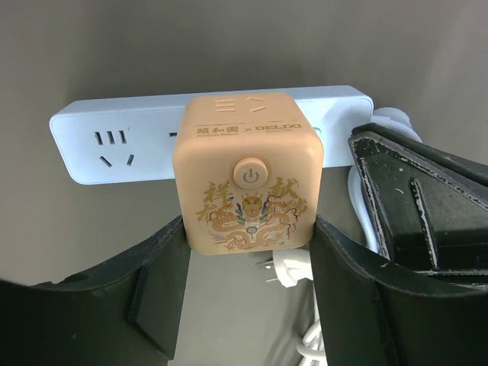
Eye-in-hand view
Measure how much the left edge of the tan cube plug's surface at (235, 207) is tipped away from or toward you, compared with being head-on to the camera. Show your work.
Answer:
Normal (right, down, forward): x=0.08, y=0.47, z=-0.88
Result: 4° toward me
